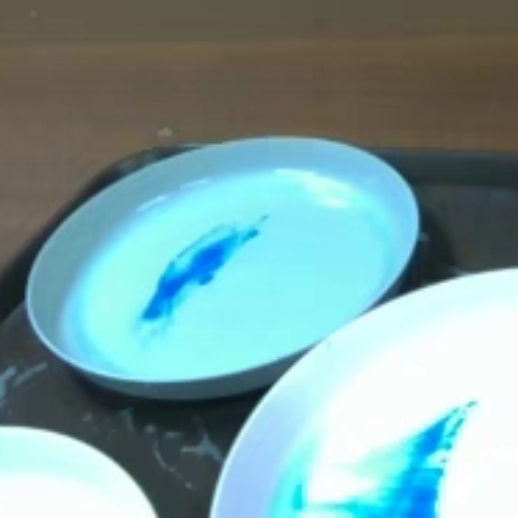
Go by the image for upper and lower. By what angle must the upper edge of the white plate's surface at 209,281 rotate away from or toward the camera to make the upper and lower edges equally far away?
turn it toward the camera by 52°
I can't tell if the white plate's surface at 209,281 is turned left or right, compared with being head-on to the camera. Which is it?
left
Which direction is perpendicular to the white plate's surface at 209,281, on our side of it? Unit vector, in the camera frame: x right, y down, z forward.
(-0.21, -0.78, -0.59)
